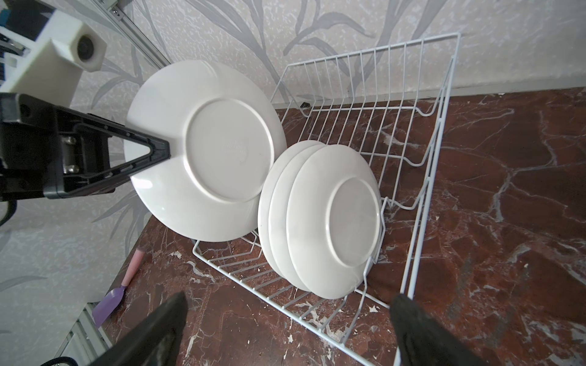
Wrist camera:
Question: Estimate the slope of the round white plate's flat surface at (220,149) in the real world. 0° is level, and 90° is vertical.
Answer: 71 degrees.

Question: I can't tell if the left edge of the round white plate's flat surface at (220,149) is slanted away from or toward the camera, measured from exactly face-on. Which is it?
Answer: Toward the camera.

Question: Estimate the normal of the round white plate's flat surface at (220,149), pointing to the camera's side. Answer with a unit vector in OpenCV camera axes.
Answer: x=0.64, y=0.02, z=-0.77

